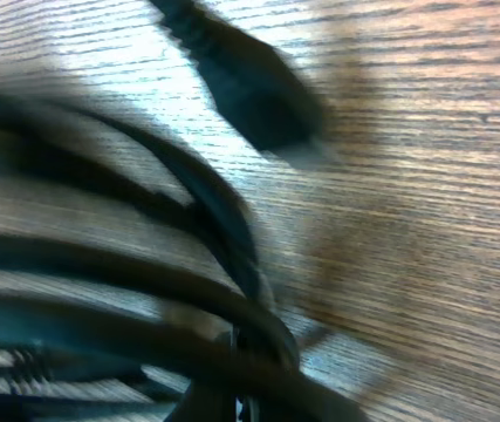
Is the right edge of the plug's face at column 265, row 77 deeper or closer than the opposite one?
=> Closer.
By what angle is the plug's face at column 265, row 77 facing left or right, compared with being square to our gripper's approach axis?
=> 31 degrees left.
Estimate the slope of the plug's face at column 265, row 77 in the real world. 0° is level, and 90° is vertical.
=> 0 degrees.
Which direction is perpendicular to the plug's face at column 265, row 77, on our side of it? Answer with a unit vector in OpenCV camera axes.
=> [-0.48, 0.12, -0.87]
